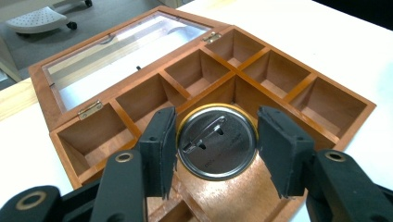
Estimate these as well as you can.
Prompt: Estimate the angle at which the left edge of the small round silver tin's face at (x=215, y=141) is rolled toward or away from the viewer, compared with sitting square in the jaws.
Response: 2 degrees away from the viewer

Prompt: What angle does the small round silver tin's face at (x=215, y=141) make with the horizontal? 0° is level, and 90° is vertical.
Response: 40 degrees

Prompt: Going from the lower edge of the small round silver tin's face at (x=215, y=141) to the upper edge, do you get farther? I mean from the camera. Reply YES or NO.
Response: NO

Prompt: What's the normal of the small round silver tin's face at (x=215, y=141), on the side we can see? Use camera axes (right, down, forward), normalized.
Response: x=-0.03, y=0.09, z=-1.00

